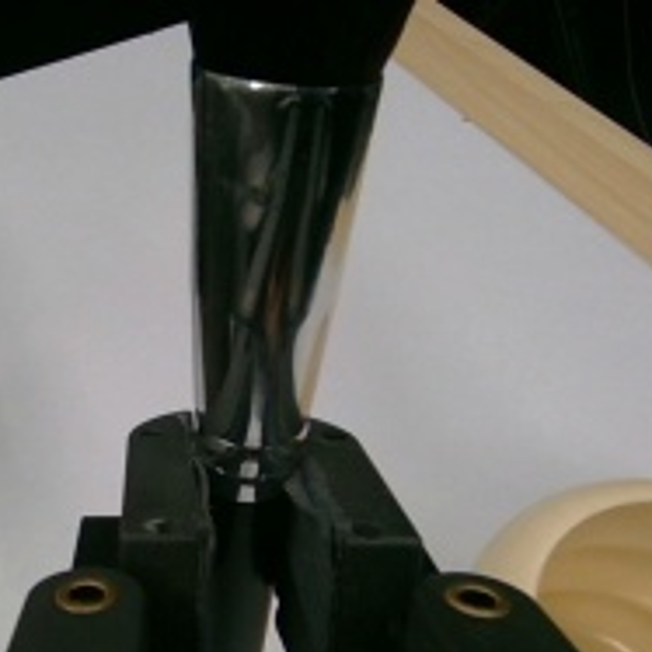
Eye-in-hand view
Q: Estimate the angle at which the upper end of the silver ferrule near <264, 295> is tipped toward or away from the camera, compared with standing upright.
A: away from the camera by 14 degrees
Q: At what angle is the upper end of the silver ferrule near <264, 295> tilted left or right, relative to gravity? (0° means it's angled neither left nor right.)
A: right by 4 degrees
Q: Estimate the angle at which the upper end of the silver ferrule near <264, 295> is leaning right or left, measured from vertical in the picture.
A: right by 5 degrees
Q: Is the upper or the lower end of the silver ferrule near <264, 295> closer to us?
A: the upper end
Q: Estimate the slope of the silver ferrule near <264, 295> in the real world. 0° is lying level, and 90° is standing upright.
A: 75 degrees
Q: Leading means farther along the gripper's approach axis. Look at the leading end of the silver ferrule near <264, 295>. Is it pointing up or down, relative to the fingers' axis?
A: down
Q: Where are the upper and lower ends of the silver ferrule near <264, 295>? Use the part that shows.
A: <284, 71> and <244, 499>
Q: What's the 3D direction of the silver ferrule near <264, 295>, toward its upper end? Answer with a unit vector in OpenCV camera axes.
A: (0.12, -0.84, -0.54)
